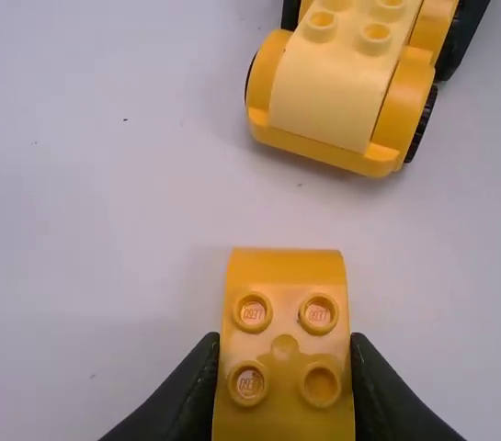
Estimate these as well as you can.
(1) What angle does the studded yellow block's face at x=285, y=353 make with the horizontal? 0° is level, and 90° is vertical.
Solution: 2°
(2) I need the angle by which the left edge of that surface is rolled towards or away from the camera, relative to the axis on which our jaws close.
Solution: 1° away
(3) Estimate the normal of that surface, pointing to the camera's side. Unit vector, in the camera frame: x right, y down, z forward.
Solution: x=-0.09, y=-0.42, z=-0.90
